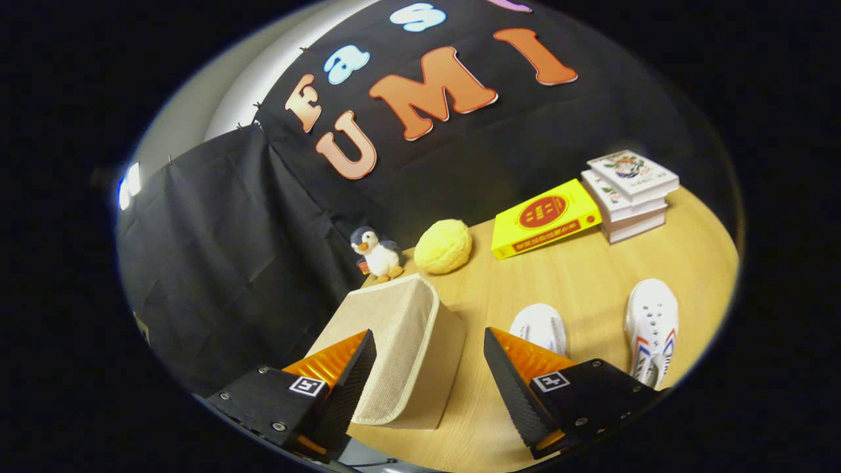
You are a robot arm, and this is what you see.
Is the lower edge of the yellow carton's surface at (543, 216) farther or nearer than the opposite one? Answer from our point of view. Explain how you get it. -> Normal (right, down, forward): [-0.67, -0.68, -0.30]
Result: nearer
